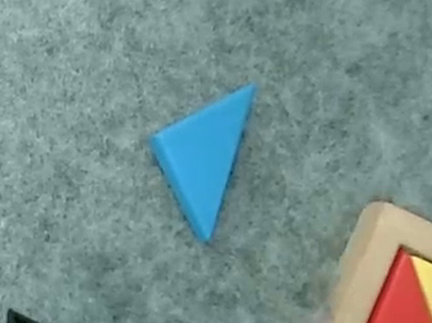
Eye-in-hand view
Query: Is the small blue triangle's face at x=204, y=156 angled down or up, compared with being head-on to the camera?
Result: up
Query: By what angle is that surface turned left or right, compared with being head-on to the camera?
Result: 20° right
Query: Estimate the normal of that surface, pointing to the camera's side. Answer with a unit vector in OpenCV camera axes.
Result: (0.36, -0.17, -0.92)
